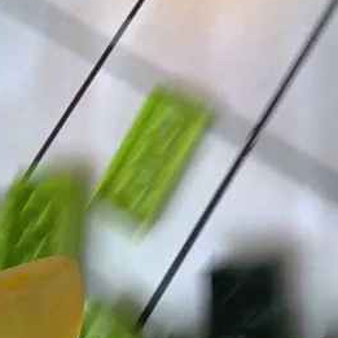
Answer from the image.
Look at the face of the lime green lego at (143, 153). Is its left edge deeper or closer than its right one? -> deeper
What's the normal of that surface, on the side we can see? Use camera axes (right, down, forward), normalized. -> (-0.28, -0.16, -0.95)
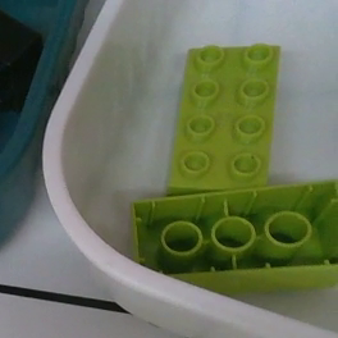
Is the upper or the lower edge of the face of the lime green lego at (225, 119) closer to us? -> the lower edge
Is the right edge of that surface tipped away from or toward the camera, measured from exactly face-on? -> away from the camera
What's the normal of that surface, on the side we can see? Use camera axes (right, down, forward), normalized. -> (0.09, -0.56, -0.83)
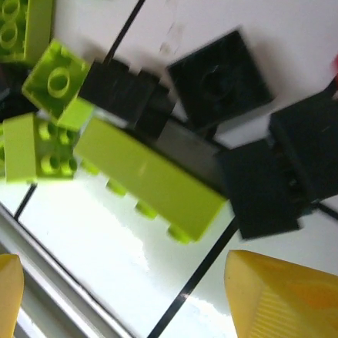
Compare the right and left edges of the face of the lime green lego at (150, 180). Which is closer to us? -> the right edge
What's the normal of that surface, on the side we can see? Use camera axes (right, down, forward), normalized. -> (-0.26, -0.04, -0.97)
